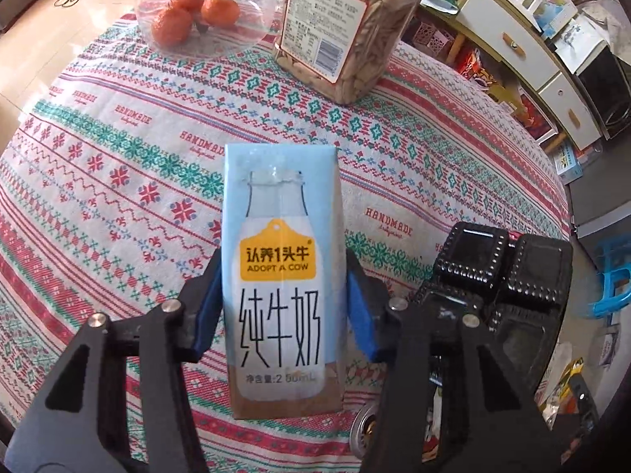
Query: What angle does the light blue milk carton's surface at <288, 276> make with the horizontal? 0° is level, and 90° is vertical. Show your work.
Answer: Normal (right, down, forward): [0.18, -0.12, -0.98]
Up: [0.26, -0.18, -0.95]
Result: 6 deg
